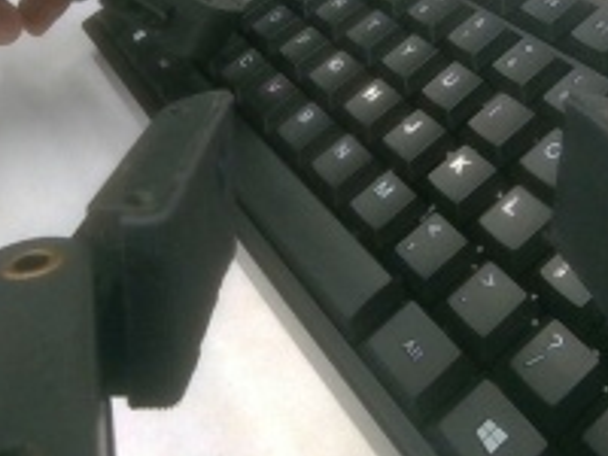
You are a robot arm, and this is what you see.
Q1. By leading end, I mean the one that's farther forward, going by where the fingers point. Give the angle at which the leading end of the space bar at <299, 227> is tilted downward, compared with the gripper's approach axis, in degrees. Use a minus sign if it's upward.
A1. -18

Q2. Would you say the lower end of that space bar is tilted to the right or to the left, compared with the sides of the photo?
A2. right

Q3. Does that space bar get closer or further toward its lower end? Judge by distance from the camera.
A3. closer

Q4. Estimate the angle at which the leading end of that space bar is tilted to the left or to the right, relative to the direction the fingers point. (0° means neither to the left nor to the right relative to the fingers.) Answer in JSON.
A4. {"direction": "left", "degrees": 33}

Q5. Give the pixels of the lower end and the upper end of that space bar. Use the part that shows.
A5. <375, 324> and <225, 133>

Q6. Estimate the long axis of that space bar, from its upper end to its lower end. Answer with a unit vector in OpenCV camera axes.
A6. x=0.50, y=0.62, z=-0.60

